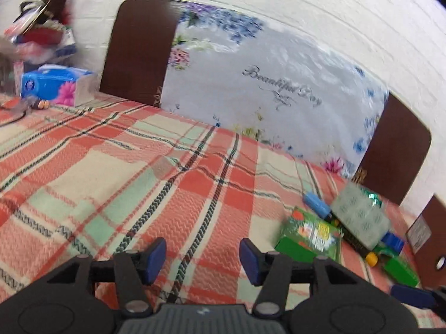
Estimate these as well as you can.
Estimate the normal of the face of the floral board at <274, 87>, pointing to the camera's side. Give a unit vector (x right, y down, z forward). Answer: [-0.11, 0.39, -0.92]
